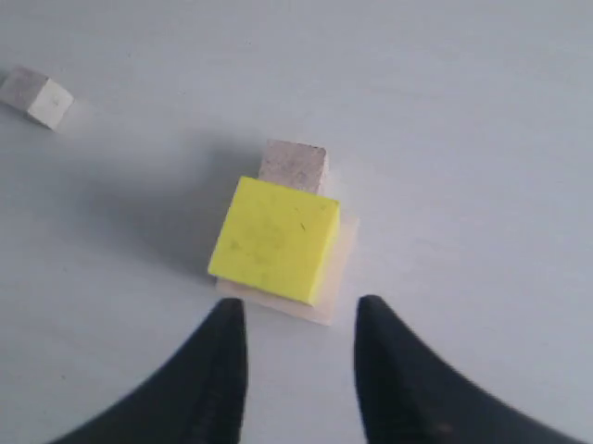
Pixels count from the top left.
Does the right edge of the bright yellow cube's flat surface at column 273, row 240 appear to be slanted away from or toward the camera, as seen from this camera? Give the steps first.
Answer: Normal (right, down, forward): x=-0.10, y=-0.20, z=-0.97
Result: Toward.
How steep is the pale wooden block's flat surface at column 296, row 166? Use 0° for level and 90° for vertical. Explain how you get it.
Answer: Normal (right, down, forward): x=-0.20, y=-0.16, z=-0.97
Up: x=-0.11, y=-0.22, z=-0.97
Result: 6°.
